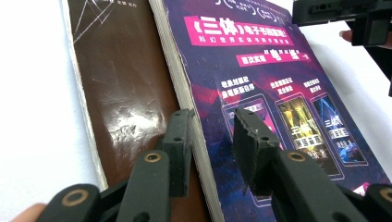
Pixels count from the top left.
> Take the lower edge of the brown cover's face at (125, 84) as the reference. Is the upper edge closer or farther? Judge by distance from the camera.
farther
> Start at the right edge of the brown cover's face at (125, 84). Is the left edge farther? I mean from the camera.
no
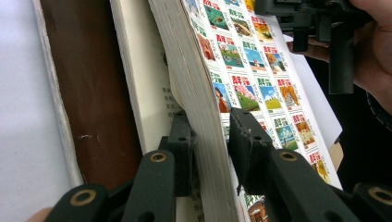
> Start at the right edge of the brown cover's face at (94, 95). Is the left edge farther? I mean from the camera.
no
